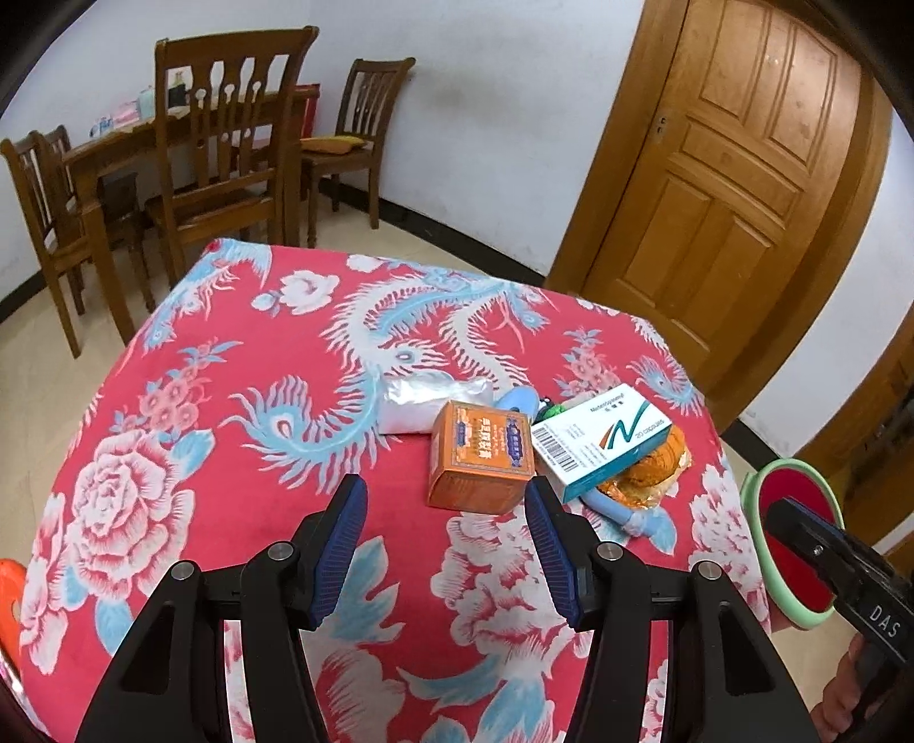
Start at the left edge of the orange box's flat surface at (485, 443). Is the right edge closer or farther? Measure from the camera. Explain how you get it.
Normal (right, down, forward): x=0.23, y=-0.70, z=-0.68
Result: farther
